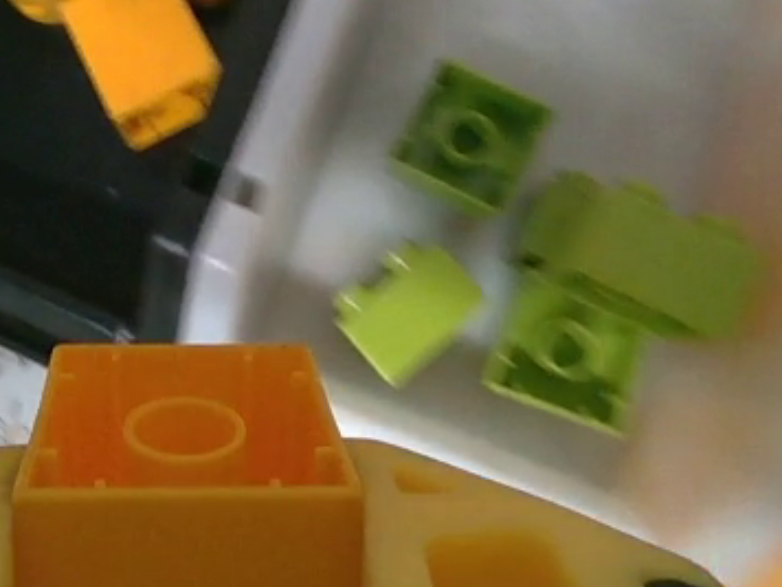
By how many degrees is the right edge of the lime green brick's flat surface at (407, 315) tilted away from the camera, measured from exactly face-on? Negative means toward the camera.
4
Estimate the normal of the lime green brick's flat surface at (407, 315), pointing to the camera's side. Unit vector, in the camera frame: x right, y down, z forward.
[0.05, -0.06, -1.00]
